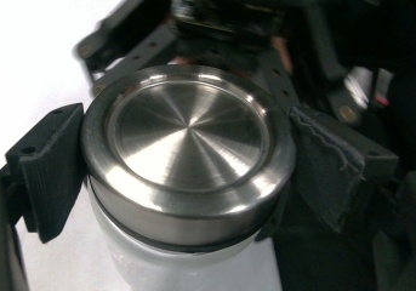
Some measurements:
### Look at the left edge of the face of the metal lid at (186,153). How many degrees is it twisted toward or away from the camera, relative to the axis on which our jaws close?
Toward by 2 deg

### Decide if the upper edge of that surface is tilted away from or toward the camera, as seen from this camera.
Away

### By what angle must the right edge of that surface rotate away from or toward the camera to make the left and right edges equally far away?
Turn it toward the camera by 6 deg

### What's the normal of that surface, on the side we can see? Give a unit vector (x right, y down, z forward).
[0.15, -0.58, -0.80]

